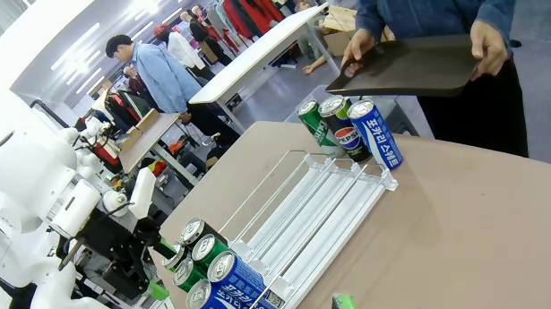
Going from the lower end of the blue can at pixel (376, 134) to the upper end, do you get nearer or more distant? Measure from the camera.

Nearer.

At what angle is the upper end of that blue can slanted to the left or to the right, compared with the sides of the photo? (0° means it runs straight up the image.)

Left by 29°.

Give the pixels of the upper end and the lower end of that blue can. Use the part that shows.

(357, 101) and (394, 168)

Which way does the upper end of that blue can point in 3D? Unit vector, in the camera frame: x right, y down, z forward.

(-0.57, -0.74, -0.34)

